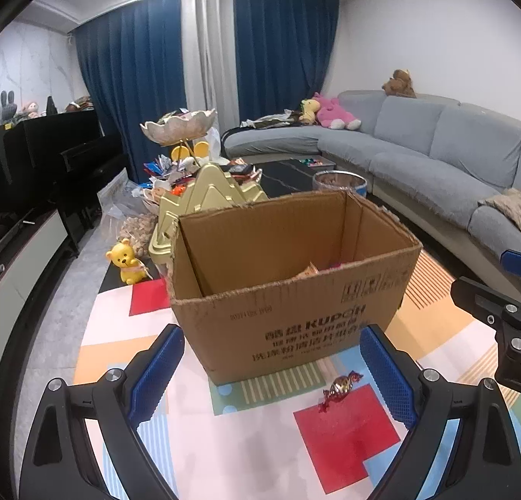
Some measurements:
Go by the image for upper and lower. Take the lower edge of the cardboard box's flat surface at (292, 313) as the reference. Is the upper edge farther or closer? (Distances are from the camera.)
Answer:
closer
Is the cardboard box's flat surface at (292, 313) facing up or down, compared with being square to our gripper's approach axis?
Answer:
down
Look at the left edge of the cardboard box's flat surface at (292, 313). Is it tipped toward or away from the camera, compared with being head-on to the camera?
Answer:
toward
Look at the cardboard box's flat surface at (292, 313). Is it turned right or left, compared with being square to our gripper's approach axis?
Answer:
right
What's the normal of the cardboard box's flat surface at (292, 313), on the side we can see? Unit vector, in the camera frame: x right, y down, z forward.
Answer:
x=0.22, y=0.54, z=-0.81
